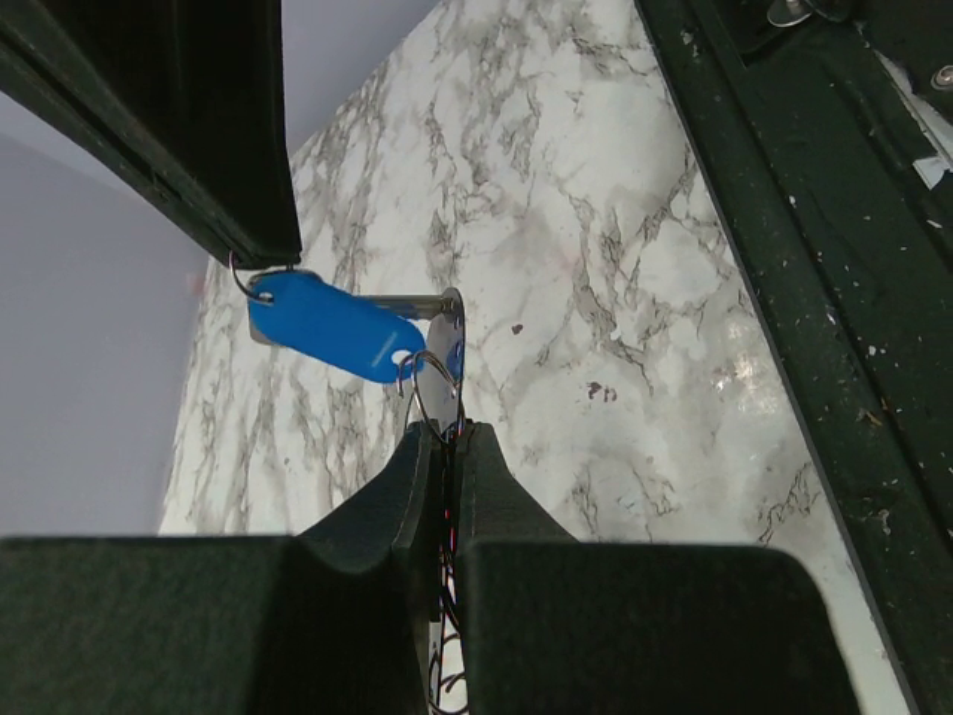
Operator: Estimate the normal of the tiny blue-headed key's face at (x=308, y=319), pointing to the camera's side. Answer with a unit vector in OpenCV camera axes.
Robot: x=0.25, y=0.33, z=-0.91
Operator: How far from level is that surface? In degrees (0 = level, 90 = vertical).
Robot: 71 deg.
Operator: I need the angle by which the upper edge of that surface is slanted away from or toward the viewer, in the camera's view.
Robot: 16 deg toward.
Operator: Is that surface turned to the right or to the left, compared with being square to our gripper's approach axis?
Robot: Right.
